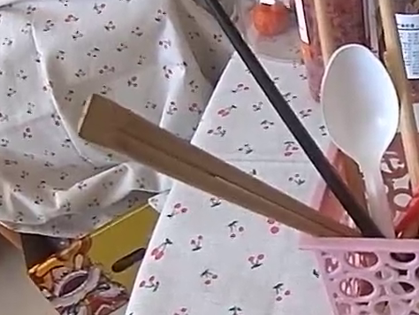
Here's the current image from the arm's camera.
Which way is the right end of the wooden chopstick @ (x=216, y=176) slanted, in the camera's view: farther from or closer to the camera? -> Farther.
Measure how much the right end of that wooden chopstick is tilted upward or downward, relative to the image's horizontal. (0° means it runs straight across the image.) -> Down by 25°.
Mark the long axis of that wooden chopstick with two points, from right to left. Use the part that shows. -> (x=352, y=239) and (x=83, y=111)
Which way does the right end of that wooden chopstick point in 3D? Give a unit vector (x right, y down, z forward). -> [0.67, 0.33, 0.66]
